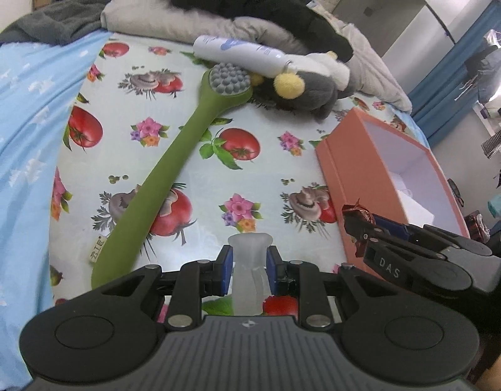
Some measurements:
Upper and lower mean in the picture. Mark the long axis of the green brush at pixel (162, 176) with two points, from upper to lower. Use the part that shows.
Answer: (239, 67) and (102, 294)
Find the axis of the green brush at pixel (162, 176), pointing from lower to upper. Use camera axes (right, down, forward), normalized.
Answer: (0.25, -0.77, 0.58)
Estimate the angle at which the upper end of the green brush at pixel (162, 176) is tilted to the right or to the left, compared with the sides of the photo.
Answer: 31 degrees right.
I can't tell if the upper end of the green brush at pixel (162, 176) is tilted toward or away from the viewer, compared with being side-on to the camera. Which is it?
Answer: Away.
